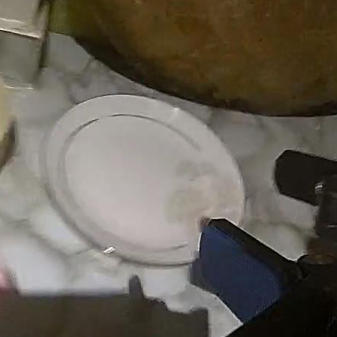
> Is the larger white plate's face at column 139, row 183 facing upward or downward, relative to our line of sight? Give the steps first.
Normal (right, down, forward): (0.33, -0.62, -0.71)
Result: Up
